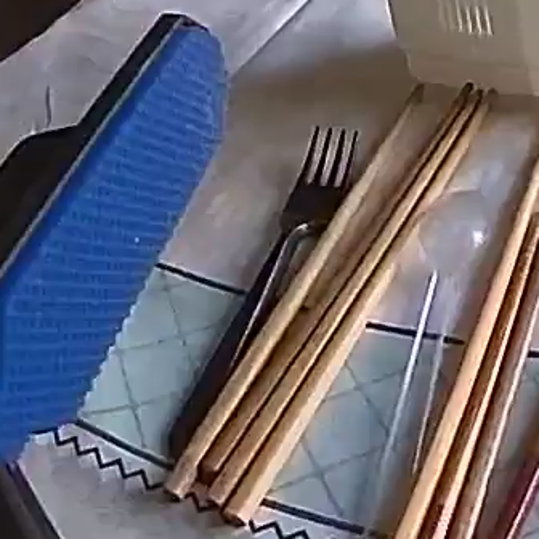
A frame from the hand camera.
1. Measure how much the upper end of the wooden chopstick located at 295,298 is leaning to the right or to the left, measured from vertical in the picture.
33 deg right
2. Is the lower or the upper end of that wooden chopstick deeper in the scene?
upper
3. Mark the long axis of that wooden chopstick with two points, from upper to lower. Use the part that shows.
425,98 and 166,492
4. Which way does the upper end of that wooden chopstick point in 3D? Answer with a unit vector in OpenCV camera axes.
(0.48, -0.68, 0.56)
